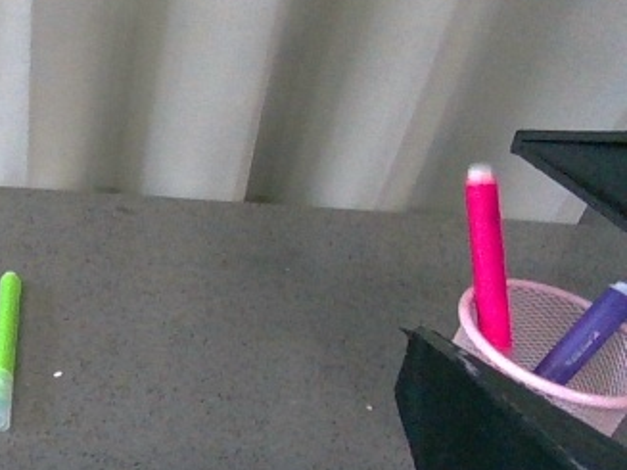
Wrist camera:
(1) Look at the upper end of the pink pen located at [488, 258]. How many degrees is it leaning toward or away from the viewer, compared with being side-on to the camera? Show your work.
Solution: Ends: upper [479, 165]; lower [496, 353]
Axis, lower to upper (right, down, forward): [-0.14, -0.88, -0.46]
Result: toward by 30 degrees
